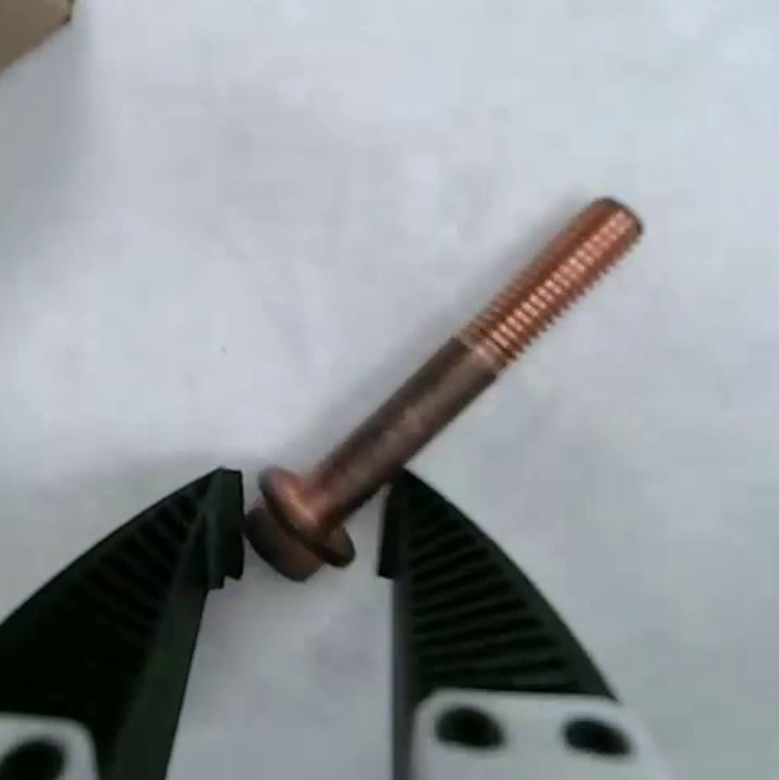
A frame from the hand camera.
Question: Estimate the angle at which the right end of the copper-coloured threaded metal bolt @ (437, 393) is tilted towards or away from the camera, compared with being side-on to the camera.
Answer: towards by 3 degrees

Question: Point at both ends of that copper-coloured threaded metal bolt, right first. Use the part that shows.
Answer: (632, 211) and (261, 557)

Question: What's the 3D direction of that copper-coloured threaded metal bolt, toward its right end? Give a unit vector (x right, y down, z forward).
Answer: (0.72, -0.69, -0.08)

